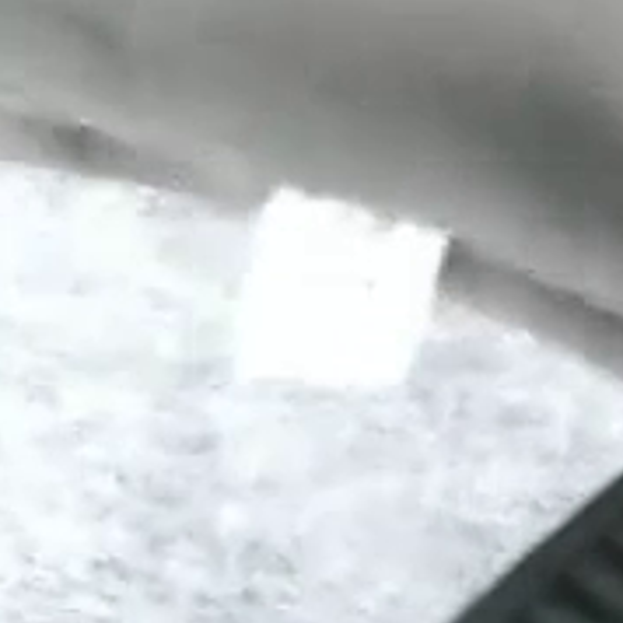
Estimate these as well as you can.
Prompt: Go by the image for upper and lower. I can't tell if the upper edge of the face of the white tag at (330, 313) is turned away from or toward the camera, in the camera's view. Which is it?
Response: toward

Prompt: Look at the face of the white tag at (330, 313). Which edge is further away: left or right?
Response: left

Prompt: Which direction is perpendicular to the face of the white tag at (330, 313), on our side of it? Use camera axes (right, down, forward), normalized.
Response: x=-0.48, y=0.72, z=-0.50

